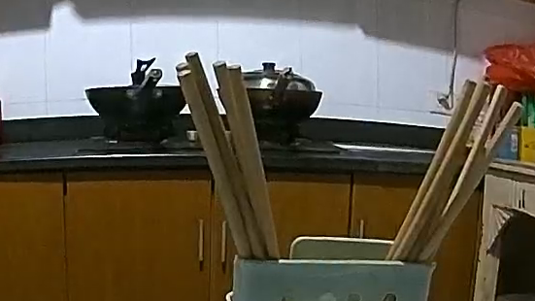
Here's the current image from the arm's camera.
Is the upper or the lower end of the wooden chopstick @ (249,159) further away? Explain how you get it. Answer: Ends: lower (271,259); upper (224,60)
Axis, upper to lower (right, down, forward): [0.18, 0.89, 0.42]
Result: Lower.
